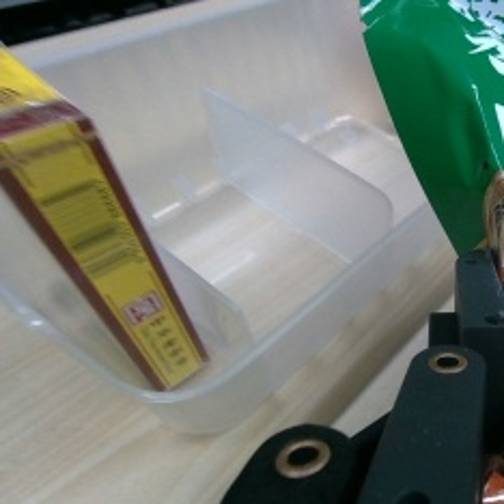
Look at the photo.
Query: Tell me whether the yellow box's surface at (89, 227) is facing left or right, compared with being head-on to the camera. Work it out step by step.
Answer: Normal (right, down, forward): (0.57, 0.52, -0.64)
Result: right
